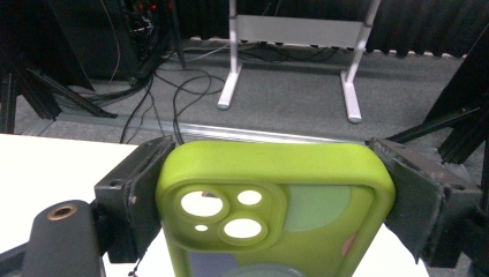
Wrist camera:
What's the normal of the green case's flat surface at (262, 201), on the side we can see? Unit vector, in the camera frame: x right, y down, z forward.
(0.03, 0.53, -0.85)
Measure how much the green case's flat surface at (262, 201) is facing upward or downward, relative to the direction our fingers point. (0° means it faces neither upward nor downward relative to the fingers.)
14° down
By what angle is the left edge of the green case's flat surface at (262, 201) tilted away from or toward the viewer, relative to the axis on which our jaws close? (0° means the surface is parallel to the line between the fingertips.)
1° toward
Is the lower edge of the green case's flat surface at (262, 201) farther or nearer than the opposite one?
Farther
